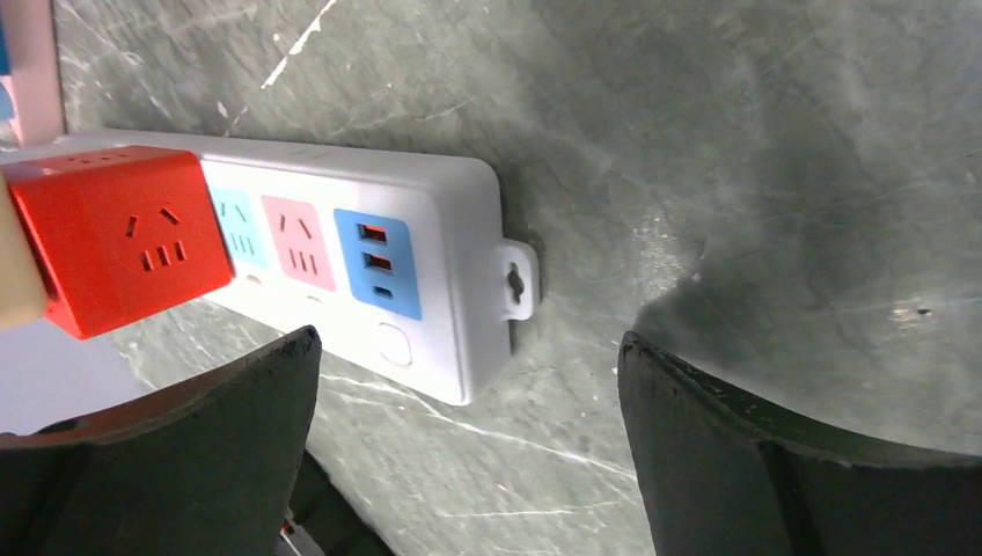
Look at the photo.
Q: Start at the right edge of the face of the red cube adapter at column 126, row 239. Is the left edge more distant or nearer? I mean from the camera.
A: nearer
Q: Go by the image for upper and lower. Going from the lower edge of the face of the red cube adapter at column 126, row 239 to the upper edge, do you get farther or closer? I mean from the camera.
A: closer
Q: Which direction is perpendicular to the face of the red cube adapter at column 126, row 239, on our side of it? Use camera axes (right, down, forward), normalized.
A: [0.83, 0.18, -0.52]
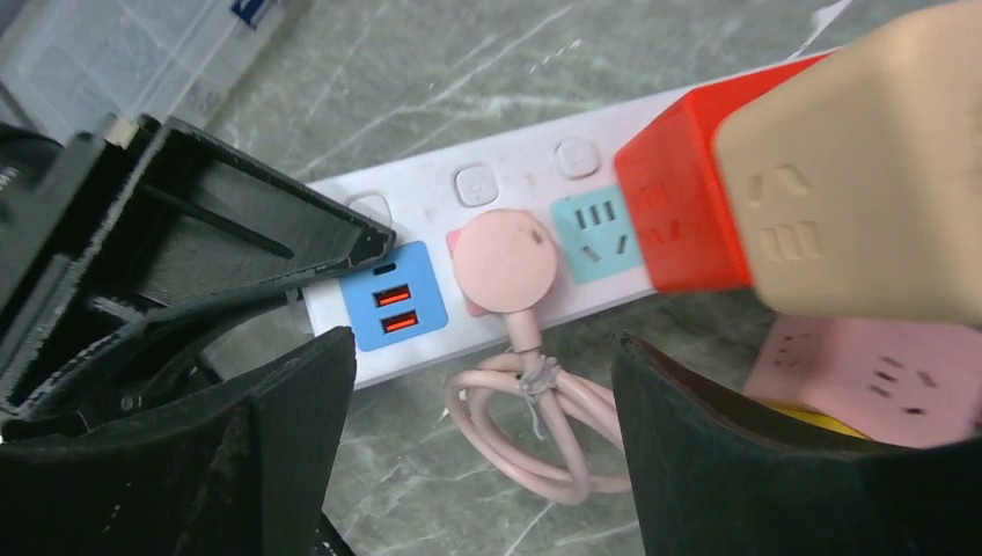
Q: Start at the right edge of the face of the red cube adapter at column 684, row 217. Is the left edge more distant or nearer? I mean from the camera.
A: more distant
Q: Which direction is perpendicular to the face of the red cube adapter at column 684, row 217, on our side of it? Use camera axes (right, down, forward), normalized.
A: [-0.95, 0.30, -0.10]
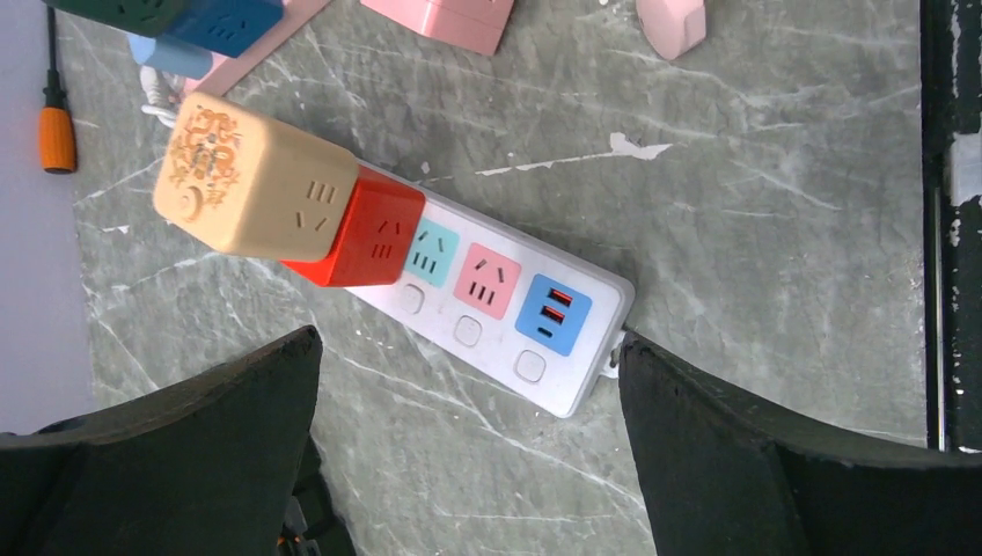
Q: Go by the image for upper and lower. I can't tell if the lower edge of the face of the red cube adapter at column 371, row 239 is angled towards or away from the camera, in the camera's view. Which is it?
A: away from the camera
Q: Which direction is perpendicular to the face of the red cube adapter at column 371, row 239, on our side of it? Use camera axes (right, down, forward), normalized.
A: [0.83, 0.41, -0.38]
